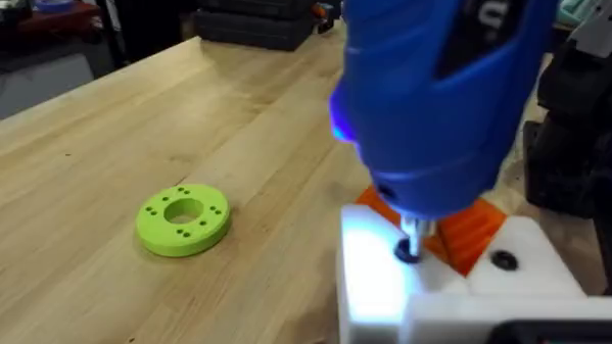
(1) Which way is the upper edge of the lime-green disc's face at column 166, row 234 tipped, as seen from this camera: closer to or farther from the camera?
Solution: farther
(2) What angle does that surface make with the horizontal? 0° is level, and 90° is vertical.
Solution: 1 deg
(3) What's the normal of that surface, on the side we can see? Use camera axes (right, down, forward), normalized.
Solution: x=0.01, y=-0.79, z=-0.62
